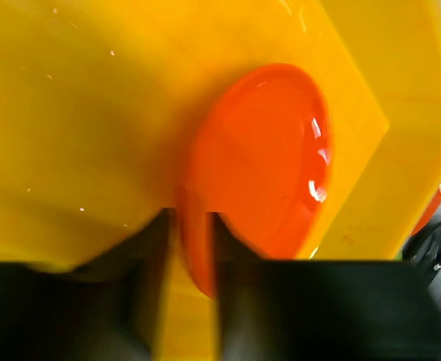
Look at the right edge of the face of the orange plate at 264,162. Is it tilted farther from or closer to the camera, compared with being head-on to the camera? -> Farther.
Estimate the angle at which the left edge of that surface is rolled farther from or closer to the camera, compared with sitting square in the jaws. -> Closer by 29°.
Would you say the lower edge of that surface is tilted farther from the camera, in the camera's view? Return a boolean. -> True
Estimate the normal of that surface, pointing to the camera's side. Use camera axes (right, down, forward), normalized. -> (0.53, 0.32, -0.78)
